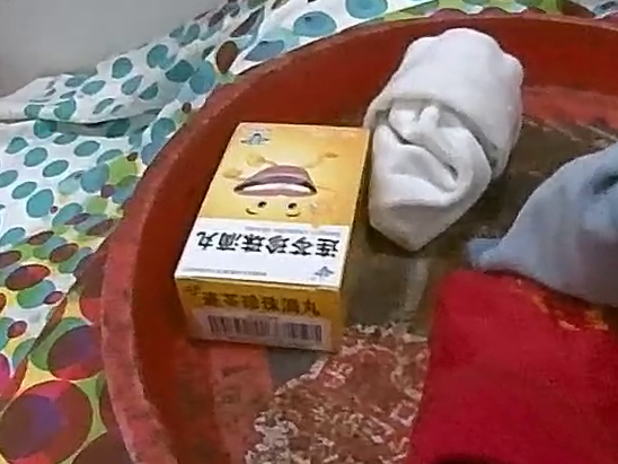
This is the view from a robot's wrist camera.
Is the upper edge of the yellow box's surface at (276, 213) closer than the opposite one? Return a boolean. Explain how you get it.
Normal (right, down, forward): [-0.05, -0.75, -0.66]
Result: false
